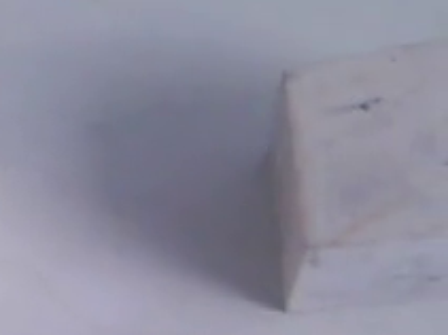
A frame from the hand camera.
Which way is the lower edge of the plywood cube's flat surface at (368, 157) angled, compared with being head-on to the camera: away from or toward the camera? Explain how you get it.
Normal (right, down, forward): [-0.02, -0.40, -0.92]
Result: toward

